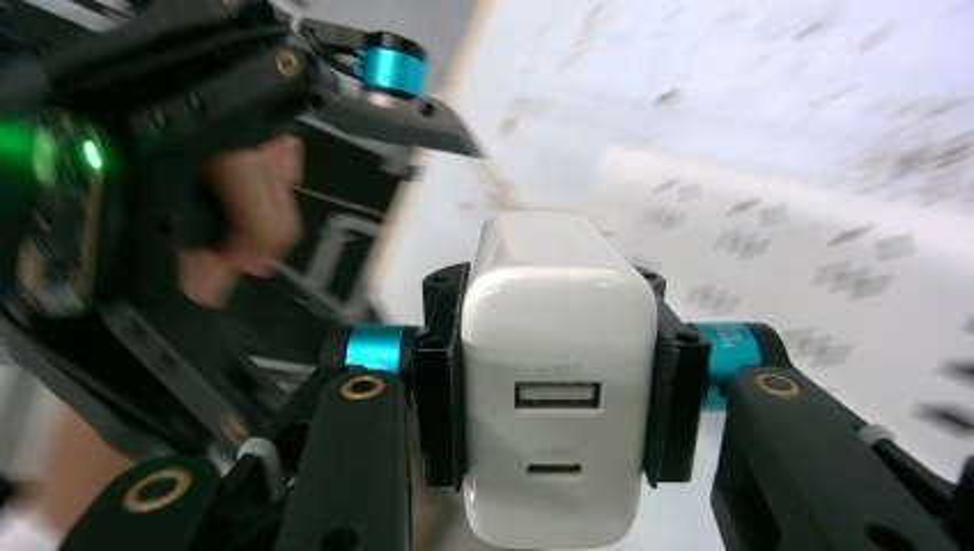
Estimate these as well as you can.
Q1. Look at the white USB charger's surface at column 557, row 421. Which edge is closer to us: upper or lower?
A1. The upper edge

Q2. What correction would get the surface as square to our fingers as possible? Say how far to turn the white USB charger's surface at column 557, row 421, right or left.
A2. Turn it right by 2°

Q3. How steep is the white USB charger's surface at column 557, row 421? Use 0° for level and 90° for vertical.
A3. 60°

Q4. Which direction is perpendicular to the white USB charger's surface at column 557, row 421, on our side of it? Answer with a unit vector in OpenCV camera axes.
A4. (-0.03, 0.22, -0.98)

